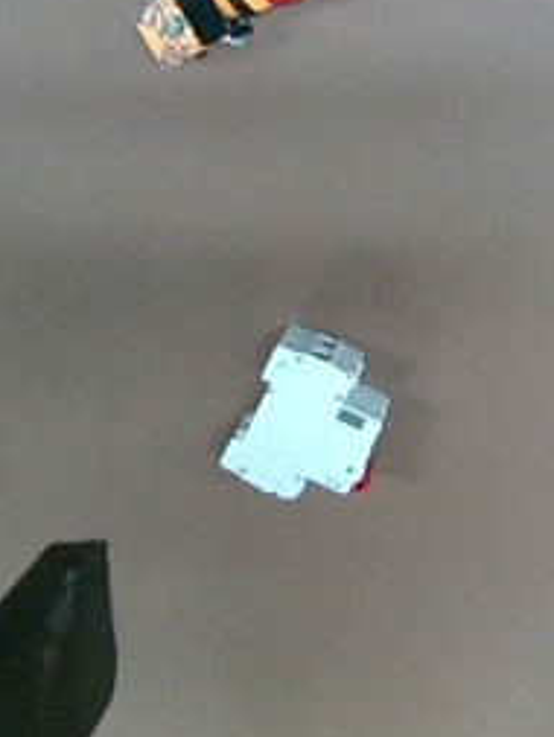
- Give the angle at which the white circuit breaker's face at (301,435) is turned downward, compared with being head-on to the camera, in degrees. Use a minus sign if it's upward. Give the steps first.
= Normal (right, down, forward): [-0.21, 0.30, -0.93]
Result: 21
